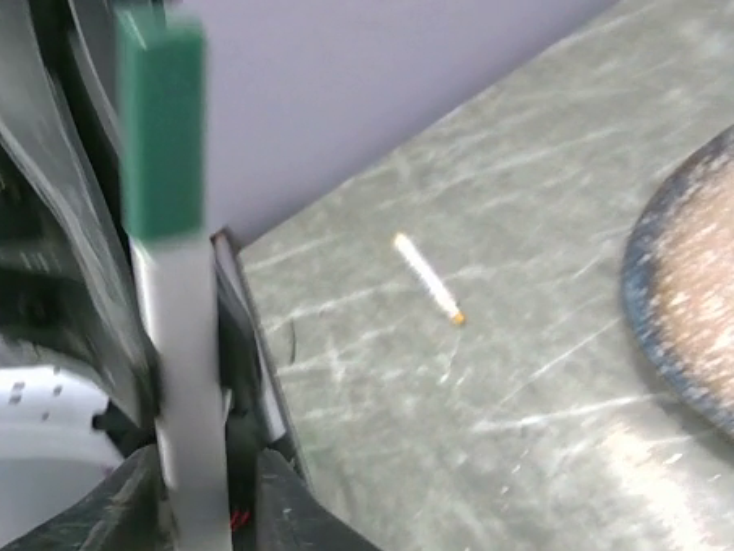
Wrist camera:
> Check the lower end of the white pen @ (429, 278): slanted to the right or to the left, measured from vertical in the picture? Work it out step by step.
Ends: lower (462, 323); upper (397, 234)
Result: right
